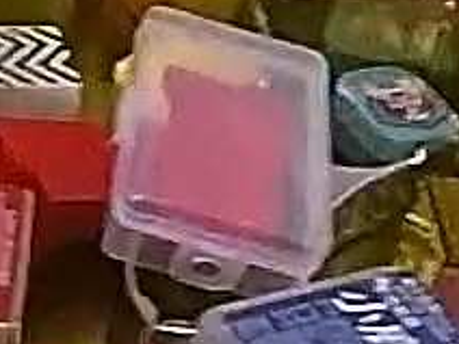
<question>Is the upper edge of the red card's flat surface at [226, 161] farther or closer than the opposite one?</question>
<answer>Farther.</answer>
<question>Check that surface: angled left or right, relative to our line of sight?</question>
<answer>Right.</answer>
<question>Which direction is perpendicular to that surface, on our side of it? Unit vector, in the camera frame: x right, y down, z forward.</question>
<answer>x=0.30, y=-0.61, z=-0.73</answer>
